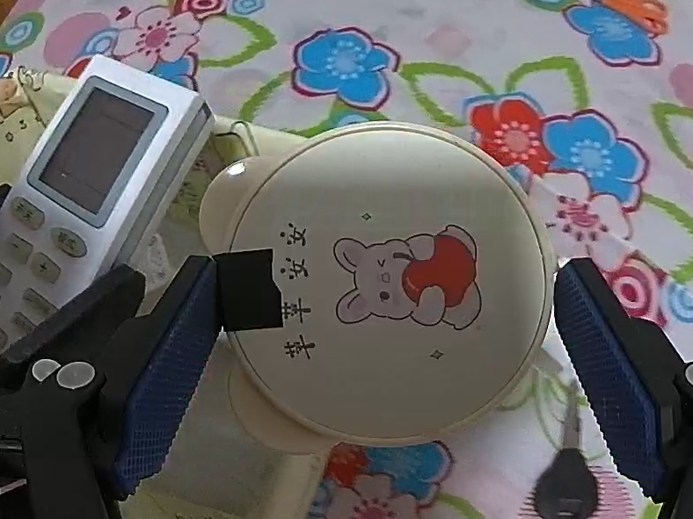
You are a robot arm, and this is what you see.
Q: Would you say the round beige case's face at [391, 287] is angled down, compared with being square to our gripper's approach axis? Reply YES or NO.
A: NO
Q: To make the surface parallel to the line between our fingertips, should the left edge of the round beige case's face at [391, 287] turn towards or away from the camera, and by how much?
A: 0°
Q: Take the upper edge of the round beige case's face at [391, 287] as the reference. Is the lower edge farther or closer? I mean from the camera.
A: Closer
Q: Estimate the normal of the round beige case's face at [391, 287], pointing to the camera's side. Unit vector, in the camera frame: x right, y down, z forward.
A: (-0.07, -0.21, -0.98)
